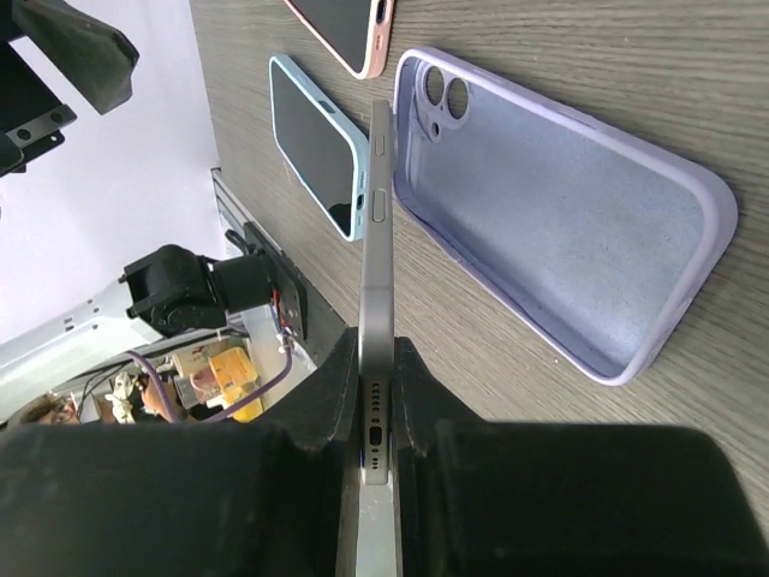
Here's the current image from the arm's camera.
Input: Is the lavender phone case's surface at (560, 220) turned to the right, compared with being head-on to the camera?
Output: nope
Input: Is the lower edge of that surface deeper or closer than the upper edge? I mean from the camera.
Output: deeper
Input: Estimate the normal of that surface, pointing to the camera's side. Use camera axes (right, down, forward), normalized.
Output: x=-0.87, y=0.27, z=-0.42
